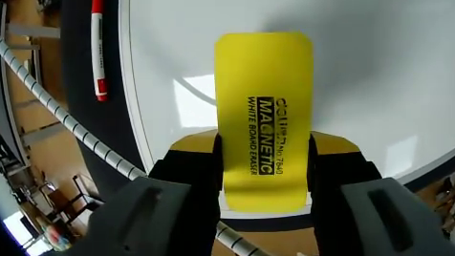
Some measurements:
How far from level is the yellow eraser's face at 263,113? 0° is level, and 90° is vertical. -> 5°
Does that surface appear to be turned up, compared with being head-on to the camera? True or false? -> false
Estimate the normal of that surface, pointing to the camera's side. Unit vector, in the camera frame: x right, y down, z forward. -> [-0.20, 0.31, -0.93]
